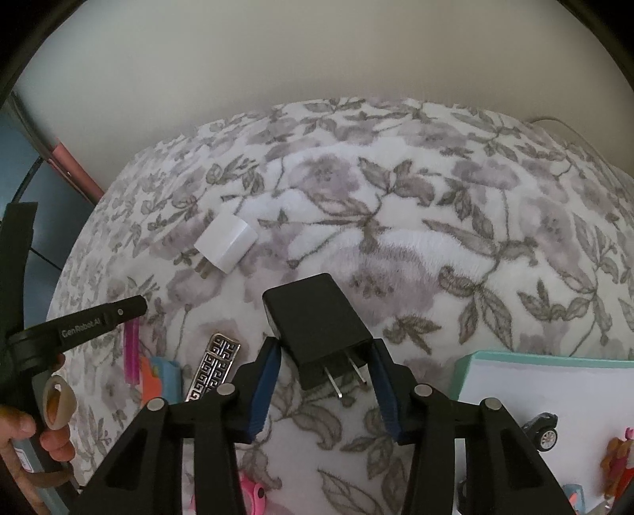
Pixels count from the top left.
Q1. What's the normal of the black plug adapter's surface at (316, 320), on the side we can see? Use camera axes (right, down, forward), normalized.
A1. x=0.03, y=-0.77, z=-0.63

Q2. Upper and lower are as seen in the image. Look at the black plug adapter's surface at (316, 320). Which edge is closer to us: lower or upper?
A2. lower

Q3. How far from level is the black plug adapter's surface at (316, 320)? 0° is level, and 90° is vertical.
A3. 26°

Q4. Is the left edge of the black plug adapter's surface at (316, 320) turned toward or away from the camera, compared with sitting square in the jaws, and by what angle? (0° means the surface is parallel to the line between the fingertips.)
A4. toward by 2°

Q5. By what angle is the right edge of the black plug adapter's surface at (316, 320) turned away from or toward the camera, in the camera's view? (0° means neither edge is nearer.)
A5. away by 2°

